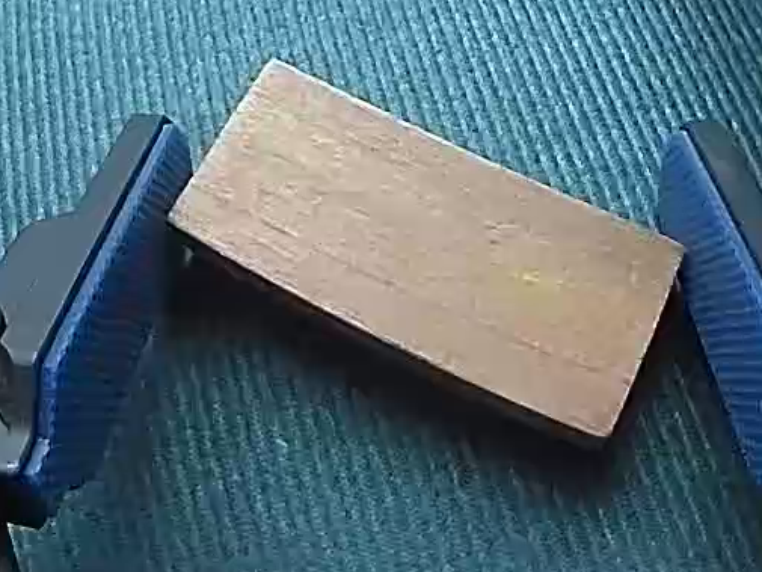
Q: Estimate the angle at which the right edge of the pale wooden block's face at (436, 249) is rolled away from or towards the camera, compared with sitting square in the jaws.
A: 0 degrees
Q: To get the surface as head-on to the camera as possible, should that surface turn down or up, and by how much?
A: turn it 17 degrees down
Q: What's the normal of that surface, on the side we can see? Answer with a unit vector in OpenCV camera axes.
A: (-0.03, -0.26, -0.97)
